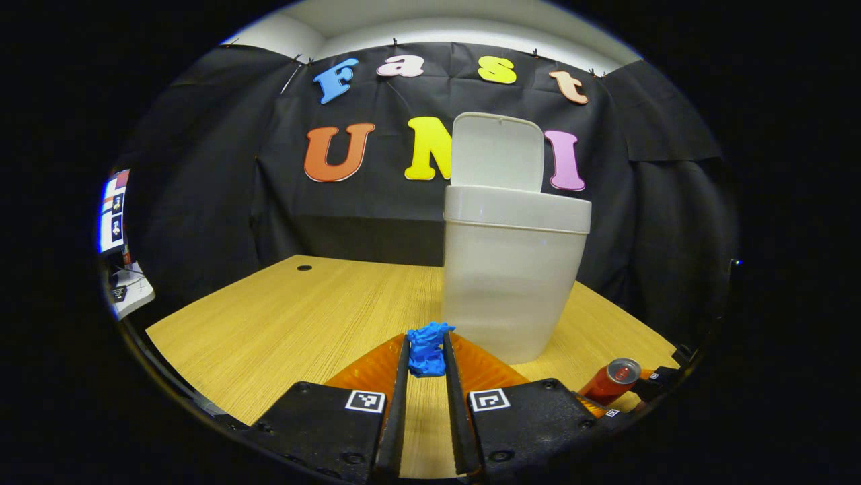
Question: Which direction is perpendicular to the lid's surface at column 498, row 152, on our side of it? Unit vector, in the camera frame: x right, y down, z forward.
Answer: (-0.12, 0.33, -0.94)

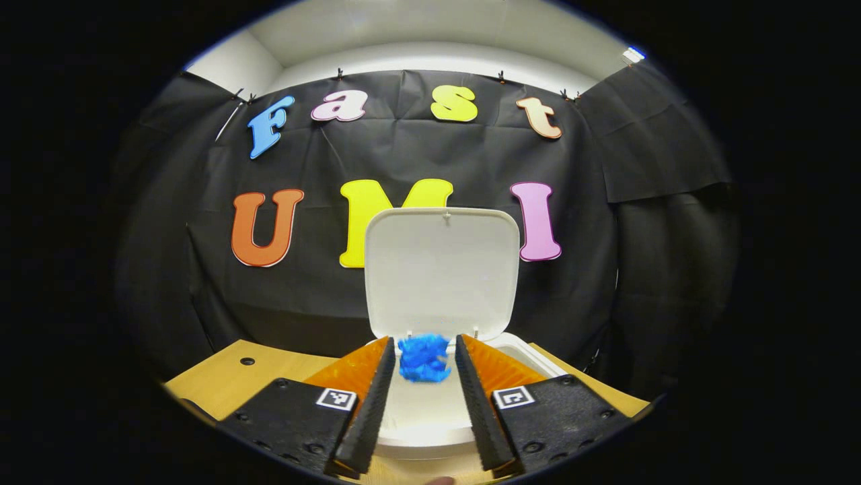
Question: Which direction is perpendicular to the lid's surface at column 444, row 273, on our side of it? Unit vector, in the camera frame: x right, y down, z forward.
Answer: (0.05, 0.10, -0.99)

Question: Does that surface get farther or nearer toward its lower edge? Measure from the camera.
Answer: Farther

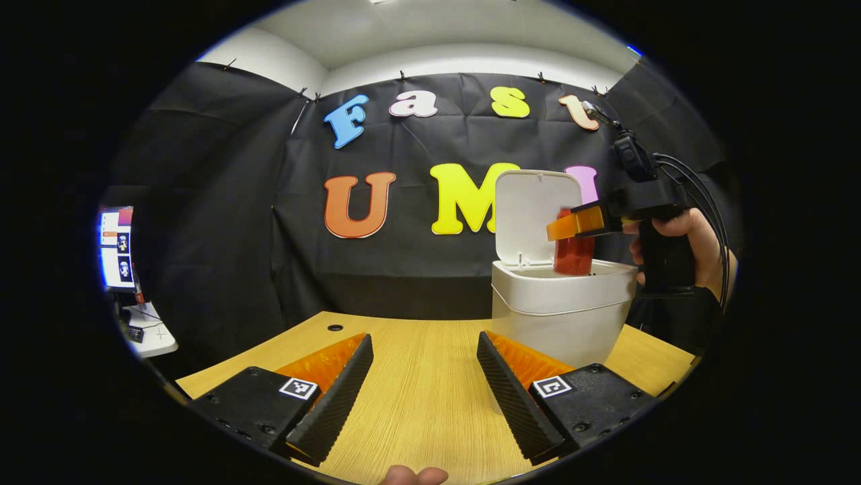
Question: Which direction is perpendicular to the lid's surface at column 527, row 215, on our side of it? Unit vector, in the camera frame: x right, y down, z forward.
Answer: (-0.17, 0.14, -0.97)

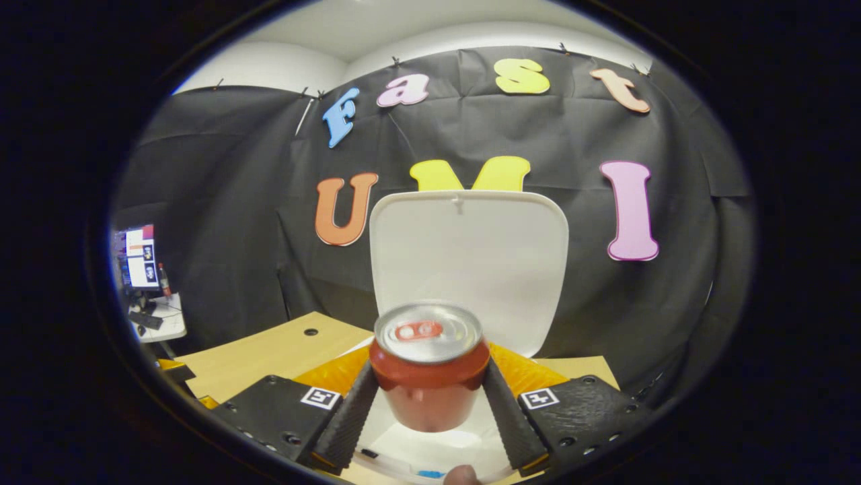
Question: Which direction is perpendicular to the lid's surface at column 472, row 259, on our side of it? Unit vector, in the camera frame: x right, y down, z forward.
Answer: (-0.38, 0.14, -0.91)

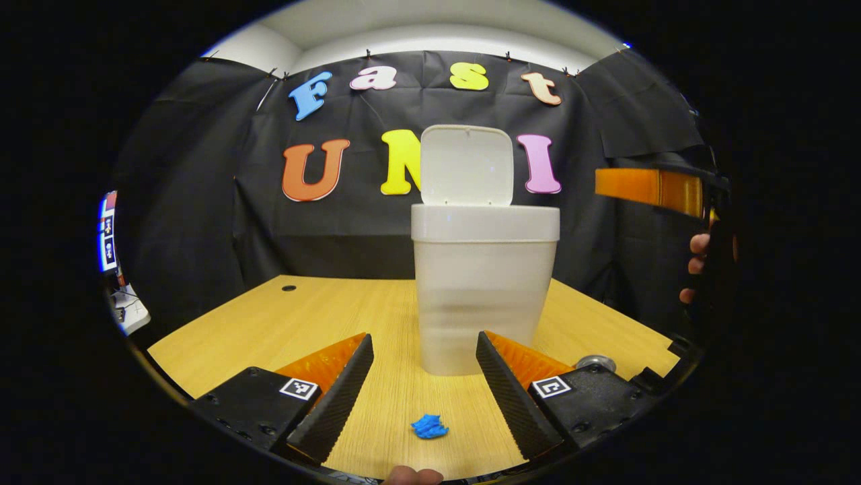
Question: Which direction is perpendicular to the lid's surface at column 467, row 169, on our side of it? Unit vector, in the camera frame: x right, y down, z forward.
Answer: (-0.03, 0.28, -0.96)

